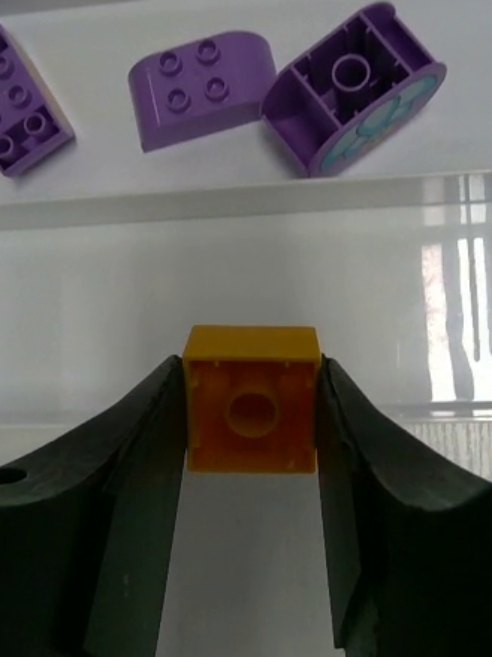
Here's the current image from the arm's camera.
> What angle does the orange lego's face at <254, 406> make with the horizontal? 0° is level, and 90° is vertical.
24°.
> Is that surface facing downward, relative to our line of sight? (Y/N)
Y
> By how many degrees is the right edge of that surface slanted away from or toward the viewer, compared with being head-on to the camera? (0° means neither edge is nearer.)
0°.
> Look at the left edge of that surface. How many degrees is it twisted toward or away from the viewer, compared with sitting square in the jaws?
Toward the viewer by 3°.
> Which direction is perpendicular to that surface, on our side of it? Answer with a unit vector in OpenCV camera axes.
x=-0.01, y=0.33, z=-0.94
